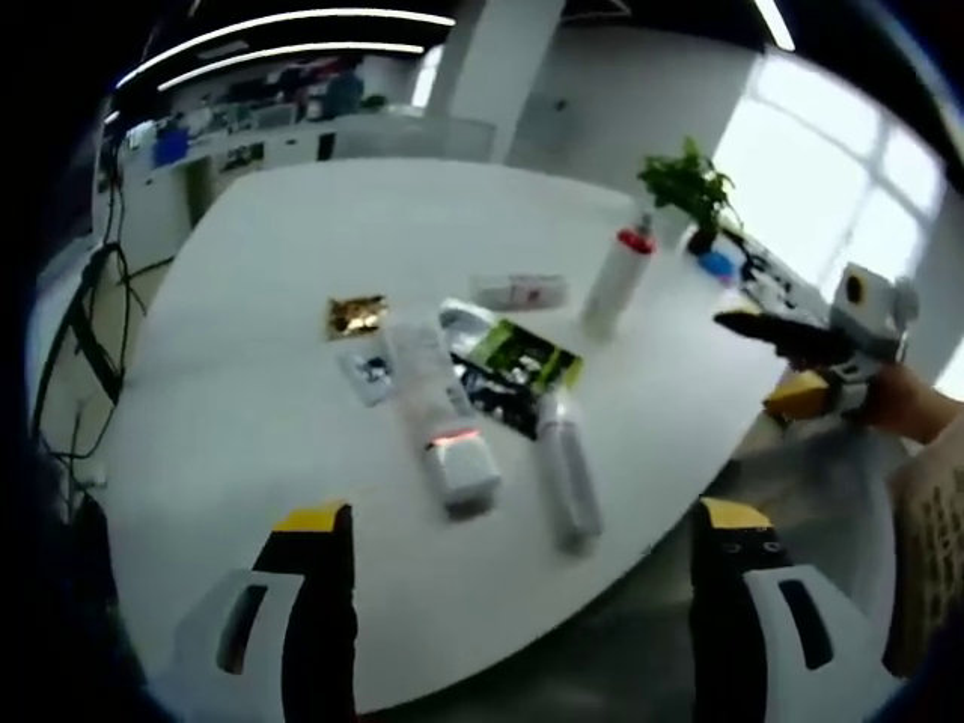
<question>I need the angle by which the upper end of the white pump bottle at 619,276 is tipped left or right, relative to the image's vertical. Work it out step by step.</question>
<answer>Ends: upper 648,214; lower 589,337
Result: right by 26 deg</answer>
